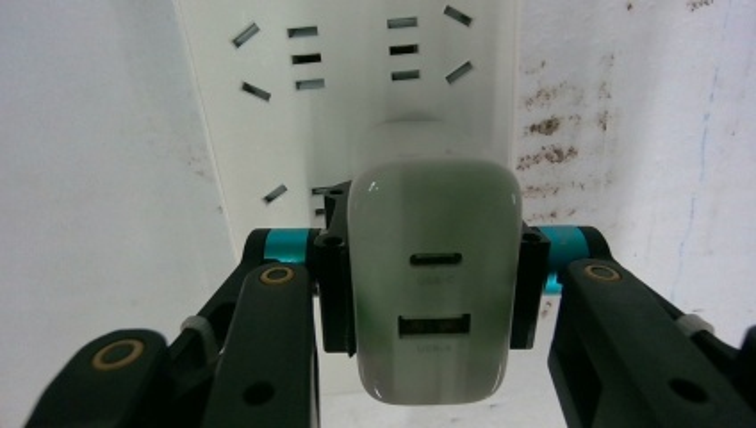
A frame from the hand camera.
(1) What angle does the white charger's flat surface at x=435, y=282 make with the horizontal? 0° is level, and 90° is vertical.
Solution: 4 degrees
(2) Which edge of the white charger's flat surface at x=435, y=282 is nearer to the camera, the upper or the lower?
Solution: Upper
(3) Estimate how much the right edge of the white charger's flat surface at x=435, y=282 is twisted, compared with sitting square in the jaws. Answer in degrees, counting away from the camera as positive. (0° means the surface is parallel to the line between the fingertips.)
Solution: 0
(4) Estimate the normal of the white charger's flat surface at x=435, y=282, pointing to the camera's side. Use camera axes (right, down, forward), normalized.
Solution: x=0.01, y=0.30, z=-0.95
